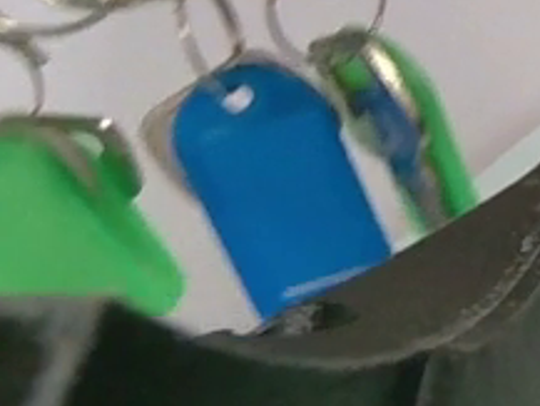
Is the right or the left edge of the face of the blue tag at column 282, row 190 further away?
Left
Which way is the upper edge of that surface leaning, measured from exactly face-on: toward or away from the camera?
Toward
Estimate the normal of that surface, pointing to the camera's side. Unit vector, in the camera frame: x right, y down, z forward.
[-0.29, 0.45, -0.85]
